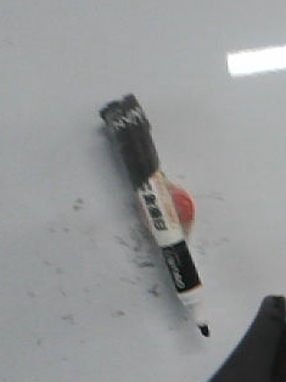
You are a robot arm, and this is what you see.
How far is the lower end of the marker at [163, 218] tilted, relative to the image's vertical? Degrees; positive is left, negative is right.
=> -20
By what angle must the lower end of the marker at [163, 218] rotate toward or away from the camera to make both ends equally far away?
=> turn it 11 degrees toward the camera
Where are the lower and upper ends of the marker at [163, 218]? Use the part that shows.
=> [206, 336] and [118, 98]
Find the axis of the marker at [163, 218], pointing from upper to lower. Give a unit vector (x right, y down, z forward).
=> x=0.33, y=0.93, z=0.14
